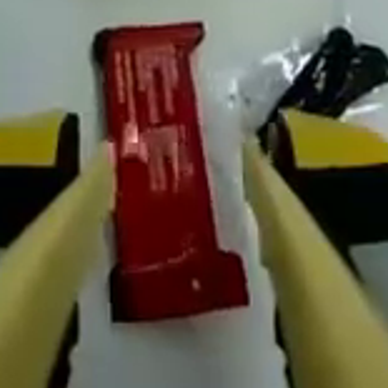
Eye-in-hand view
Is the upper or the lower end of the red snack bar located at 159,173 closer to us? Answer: lower
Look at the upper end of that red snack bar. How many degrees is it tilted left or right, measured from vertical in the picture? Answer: left by 8 degrees
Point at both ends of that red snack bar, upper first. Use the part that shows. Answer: 140,25 and 181,318
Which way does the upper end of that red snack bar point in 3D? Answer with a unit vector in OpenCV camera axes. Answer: (-0.15, -0.98, 0.16)
